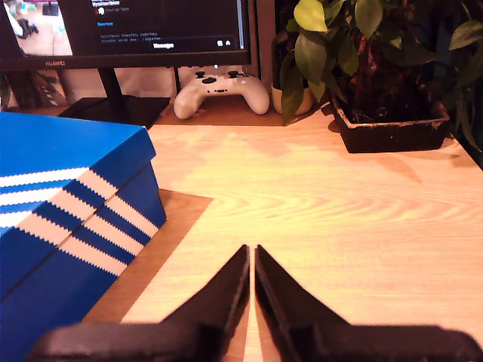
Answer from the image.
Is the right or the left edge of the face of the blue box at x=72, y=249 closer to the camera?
Left.

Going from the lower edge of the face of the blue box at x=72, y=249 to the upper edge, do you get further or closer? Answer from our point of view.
Closer.

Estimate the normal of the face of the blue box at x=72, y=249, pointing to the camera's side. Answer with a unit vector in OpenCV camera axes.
(0.93, 0.18, -0.32)

